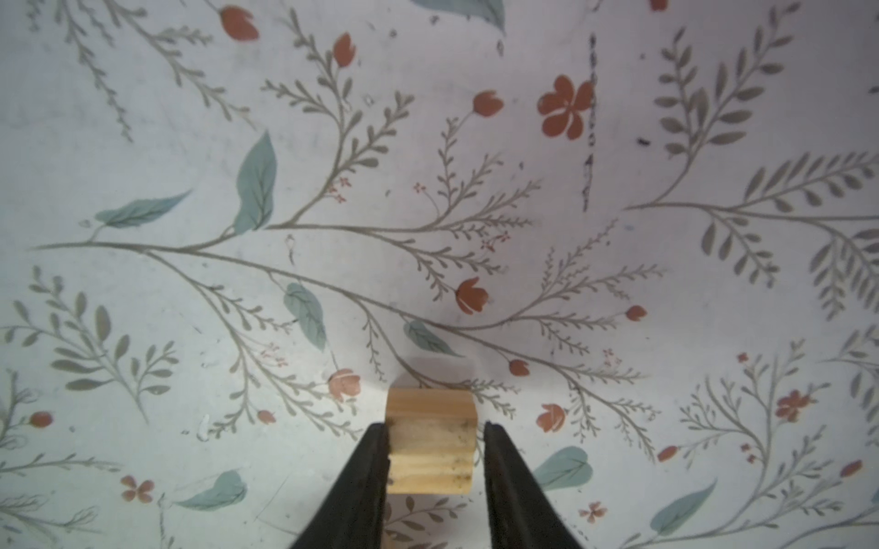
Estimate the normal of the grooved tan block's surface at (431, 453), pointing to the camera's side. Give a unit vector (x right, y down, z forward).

(0.07, 0.30, -0.95)

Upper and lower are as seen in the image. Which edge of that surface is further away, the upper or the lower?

The lower edge.

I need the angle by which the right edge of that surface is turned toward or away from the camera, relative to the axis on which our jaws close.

3 deg away from the camera.

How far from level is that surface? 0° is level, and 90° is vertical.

2 deg.

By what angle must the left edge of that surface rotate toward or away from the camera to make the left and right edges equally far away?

Turn it 4 deg away from the camera.

